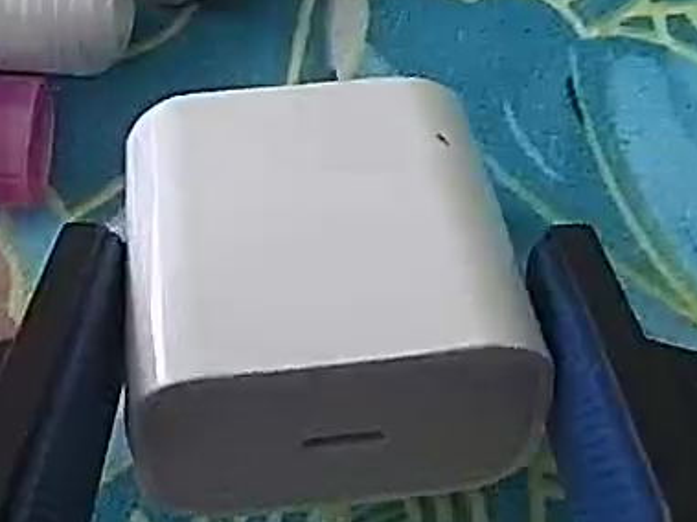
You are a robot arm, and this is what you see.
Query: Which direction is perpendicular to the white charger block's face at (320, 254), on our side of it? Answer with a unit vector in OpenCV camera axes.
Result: [-0.02, -0.65, -0.76]
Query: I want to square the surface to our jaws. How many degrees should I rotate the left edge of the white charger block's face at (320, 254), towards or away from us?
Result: turn it 2 degrees towards us
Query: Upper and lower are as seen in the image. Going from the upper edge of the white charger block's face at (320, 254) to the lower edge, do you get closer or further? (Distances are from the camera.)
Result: closer
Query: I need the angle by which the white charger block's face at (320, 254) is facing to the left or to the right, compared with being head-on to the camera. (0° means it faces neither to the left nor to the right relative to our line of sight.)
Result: 3 degrees left
